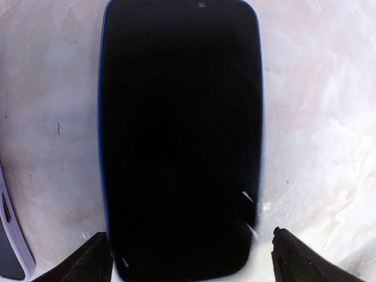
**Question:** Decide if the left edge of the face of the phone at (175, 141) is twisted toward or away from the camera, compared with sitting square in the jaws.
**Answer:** toward

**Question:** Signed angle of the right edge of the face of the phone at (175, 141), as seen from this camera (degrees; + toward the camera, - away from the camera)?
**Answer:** -5

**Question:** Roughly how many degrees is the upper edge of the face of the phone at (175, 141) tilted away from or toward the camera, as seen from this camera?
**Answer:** 6° toward

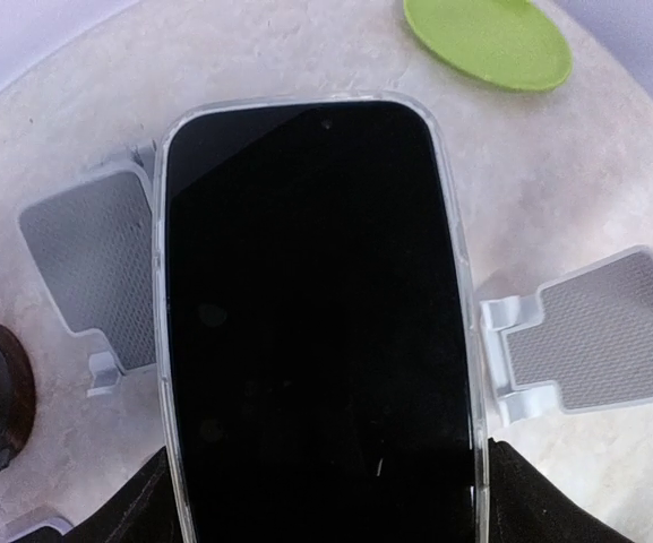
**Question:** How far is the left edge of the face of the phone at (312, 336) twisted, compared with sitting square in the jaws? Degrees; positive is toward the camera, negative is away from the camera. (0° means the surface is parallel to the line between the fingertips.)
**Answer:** 4

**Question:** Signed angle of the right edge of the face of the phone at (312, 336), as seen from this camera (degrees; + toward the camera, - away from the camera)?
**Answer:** -1

